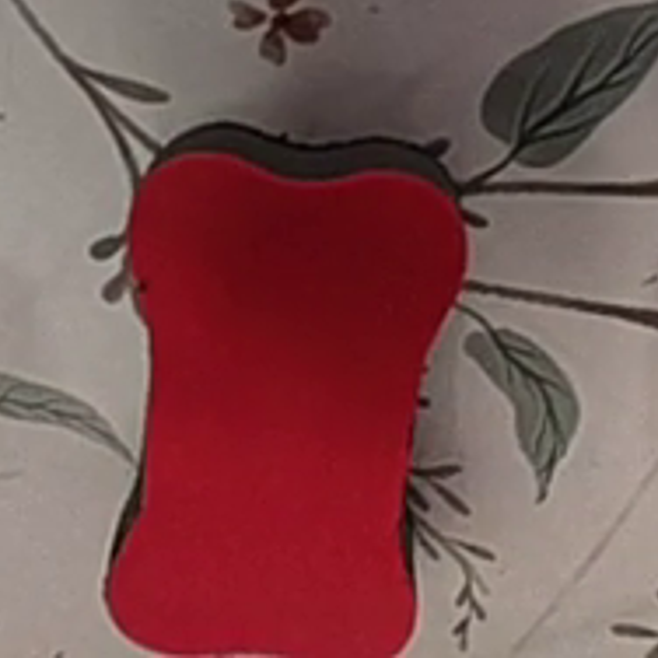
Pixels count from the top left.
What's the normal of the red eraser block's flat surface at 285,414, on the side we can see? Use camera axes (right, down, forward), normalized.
[-0.01, 0.38, -0.93]
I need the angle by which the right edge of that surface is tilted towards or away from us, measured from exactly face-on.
3° towards
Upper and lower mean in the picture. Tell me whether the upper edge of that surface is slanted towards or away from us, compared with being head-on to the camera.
towards
